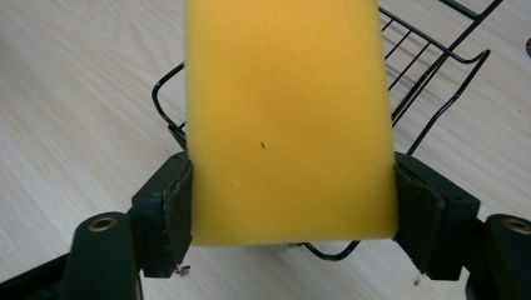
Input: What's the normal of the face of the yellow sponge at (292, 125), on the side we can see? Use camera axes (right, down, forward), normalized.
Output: x=-0.01, y=-0.07, z=-1.00
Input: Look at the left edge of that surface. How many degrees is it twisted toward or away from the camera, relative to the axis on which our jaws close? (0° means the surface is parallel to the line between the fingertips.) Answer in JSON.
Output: {"direction": "away", "degrees": 1}
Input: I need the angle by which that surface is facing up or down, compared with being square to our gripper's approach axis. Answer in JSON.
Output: {"direction": "up", "degrees": 22}
